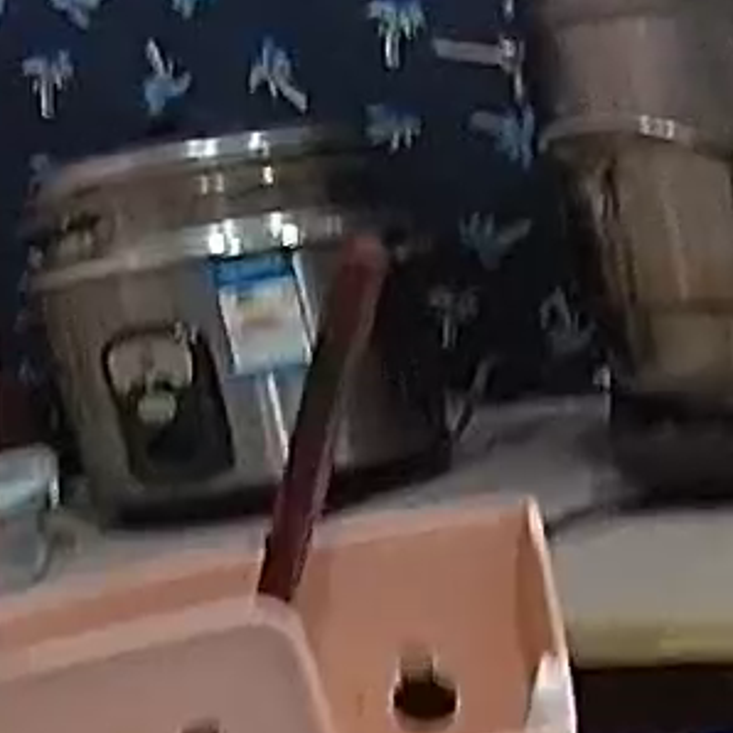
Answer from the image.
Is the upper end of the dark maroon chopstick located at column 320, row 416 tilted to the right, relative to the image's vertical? yep
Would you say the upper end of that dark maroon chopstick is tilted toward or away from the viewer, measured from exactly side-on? toward
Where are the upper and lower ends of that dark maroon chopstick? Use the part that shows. column 368, row 235 and column 273, row 600
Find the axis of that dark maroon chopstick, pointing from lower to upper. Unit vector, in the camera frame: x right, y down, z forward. x=0.25, y=-0.96, z=-0.15
